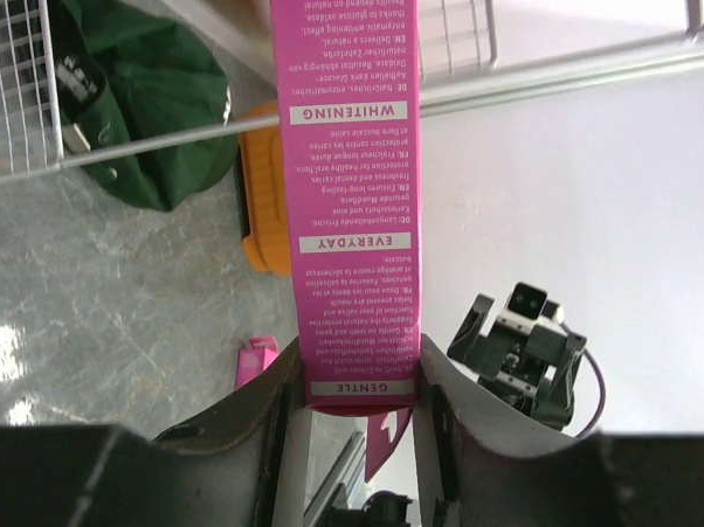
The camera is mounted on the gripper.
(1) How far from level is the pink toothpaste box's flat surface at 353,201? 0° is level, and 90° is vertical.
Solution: 79°.
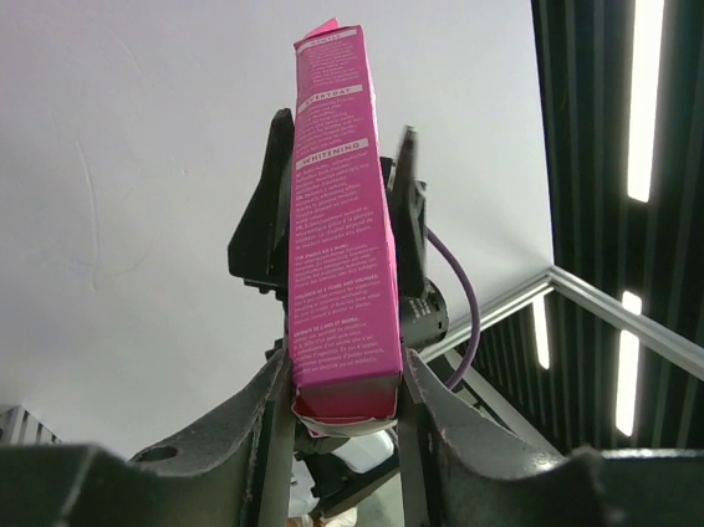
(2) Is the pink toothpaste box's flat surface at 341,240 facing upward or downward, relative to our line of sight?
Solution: Upward.
